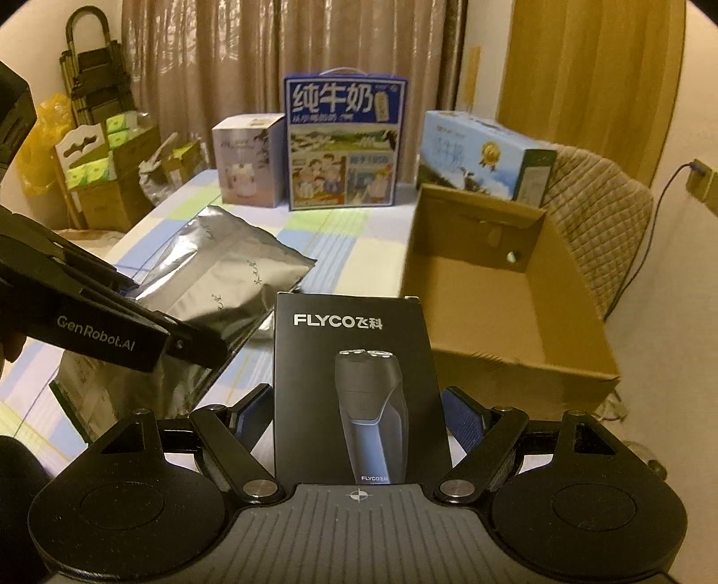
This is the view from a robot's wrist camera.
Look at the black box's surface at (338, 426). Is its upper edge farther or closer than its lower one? farther
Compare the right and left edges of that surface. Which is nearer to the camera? left
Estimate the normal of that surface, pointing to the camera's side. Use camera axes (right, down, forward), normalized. [0.23, -0.58, -0.78]
